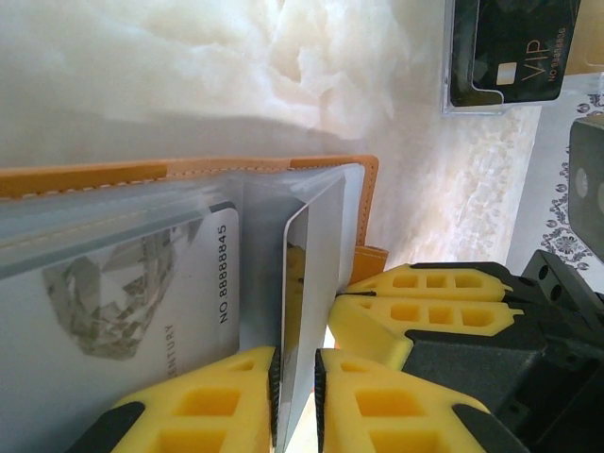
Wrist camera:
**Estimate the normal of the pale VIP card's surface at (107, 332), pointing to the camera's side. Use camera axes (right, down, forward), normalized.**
(0.84, 0.17, -0.51)

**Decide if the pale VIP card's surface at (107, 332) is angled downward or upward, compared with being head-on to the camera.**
downward

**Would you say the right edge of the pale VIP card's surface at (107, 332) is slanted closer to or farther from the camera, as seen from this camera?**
farther from the camera

